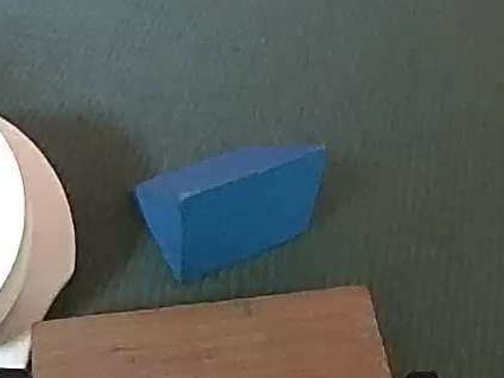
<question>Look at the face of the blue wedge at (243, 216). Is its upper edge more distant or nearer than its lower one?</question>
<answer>Nearer</answer>
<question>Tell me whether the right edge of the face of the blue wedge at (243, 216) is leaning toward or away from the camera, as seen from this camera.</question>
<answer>Away</answer>
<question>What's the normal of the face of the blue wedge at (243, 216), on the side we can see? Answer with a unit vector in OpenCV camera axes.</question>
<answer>(0.41, 0.68, -0.61)</answer>
